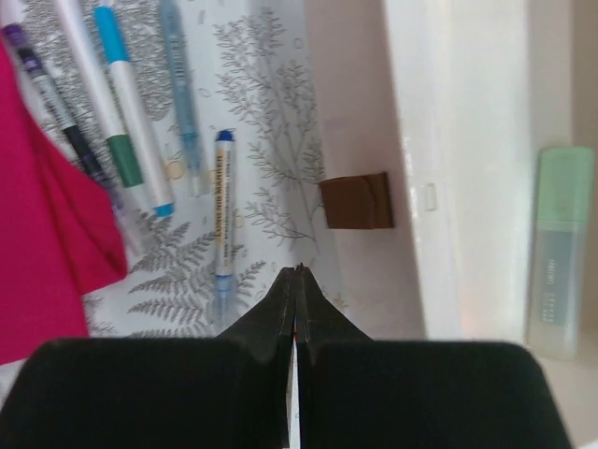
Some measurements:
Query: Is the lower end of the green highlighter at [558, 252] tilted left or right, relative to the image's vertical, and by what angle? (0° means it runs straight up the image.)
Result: 4 deg left
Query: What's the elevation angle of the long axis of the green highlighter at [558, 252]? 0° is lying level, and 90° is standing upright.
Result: 3 deg
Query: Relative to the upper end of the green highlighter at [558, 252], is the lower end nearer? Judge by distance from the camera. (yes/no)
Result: No
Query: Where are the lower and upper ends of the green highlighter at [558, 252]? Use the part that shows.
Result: [550, 357] and [564, 148]
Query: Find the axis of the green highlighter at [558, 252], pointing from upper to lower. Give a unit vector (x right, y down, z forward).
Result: x=0.06, y=0.98, z=0.16
